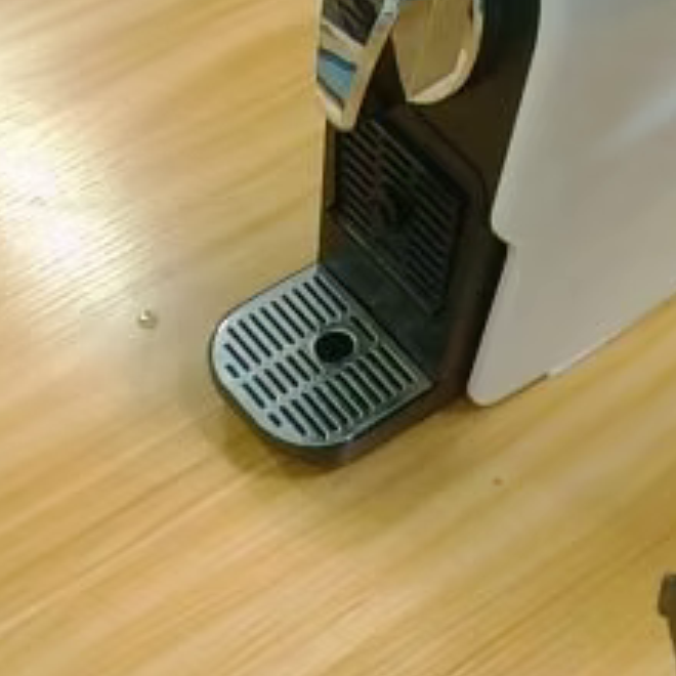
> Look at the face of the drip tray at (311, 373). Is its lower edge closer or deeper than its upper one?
closer
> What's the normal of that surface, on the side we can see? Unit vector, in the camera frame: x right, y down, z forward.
x=0.09, y=-0.64, z=-0.76
